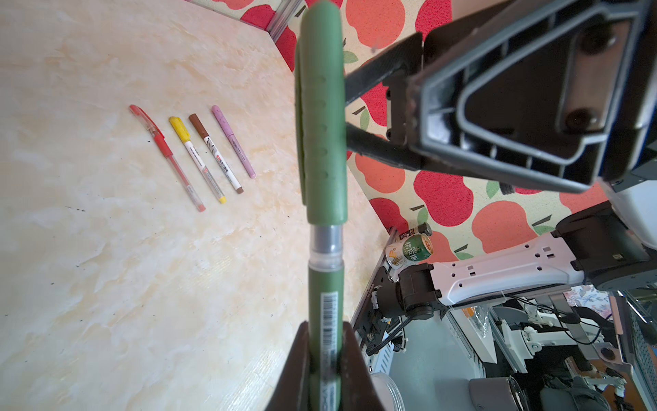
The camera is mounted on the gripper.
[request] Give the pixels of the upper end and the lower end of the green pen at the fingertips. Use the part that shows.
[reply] column 316, row 0 and column 330, row 410
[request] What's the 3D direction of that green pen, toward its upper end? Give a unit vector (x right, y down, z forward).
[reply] (-0.03, -0.99, -0.15)
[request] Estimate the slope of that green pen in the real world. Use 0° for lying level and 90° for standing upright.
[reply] 29 degrees
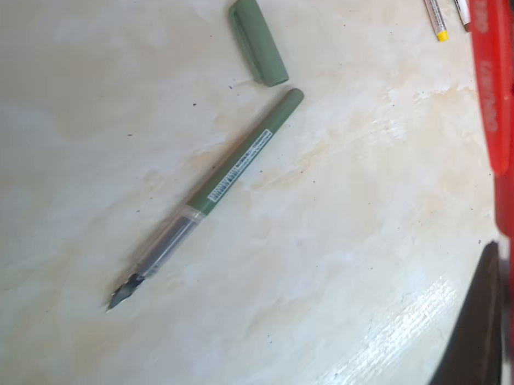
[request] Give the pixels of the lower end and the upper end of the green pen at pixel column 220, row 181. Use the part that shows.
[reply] column 109, row 309 and column 300, row 90
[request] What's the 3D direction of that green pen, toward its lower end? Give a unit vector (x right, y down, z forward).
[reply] (-0.56, 0.82, -0.13)
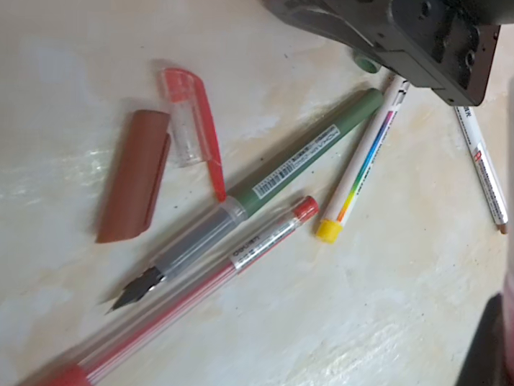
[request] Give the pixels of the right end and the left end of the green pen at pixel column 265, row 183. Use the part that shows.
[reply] column 378, row 88 and column 113, row 310
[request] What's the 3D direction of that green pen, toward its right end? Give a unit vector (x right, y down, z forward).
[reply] (0.73, -0.62, 0.27)
